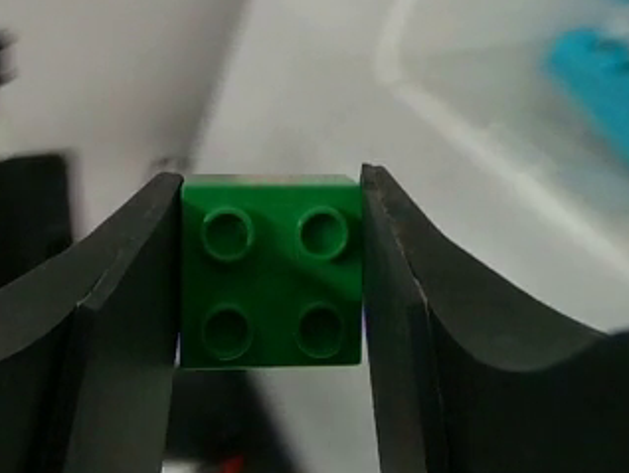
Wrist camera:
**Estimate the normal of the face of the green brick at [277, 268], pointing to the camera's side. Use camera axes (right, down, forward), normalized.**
x=0.05, y=0.05, z=-1.00

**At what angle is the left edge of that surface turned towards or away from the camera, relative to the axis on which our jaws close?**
3° towards

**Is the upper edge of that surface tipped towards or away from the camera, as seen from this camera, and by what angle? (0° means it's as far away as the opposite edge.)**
5° towards

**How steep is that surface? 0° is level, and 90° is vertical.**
65°

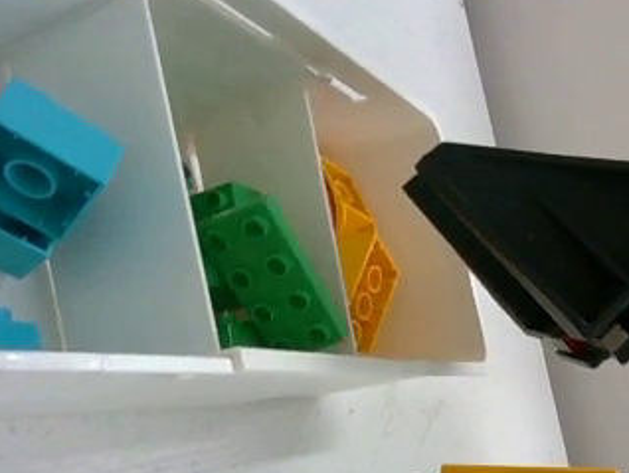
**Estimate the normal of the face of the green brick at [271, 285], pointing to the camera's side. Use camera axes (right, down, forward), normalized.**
x=-0.36, y=0.16, z=-0.92

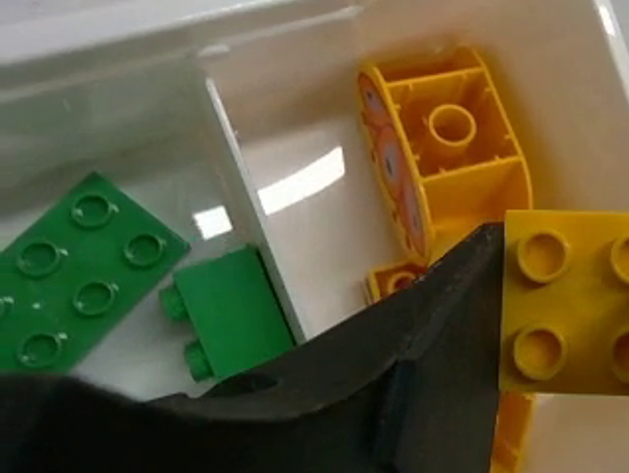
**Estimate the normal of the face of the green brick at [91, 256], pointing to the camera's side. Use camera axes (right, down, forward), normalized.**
x=0.11, y=-0.10, z=-0.99

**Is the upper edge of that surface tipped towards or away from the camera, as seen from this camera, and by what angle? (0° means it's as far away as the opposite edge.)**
5° away

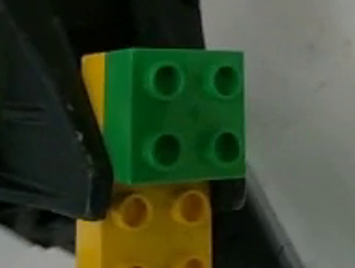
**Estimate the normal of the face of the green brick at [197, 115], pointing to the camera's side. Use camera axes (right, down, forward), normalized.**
x=0.30, y=0.16, z=-0.94

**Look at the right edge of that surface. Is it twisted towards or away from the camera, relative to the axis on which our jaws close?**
away

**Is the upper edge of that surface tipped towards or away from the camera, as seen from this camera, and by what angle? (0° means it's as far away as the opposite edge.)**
8° towards

